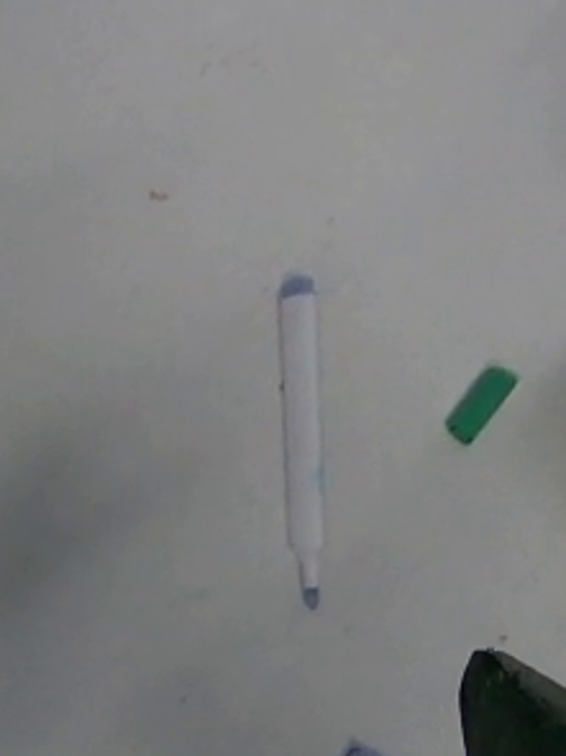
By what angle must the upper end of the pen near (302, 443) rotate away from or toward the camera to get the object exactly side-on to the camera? turn it toward the camera by 6 degrees
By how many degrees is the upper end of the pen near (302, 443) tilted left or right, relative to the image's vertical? left by 2 degrees
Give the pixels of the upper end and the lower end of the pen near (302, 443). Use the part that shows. (297, 272) and (308, 608)
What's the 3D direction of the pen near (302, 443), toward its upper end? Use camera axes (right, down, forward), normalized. (-0.04, -0.98, 0.17)
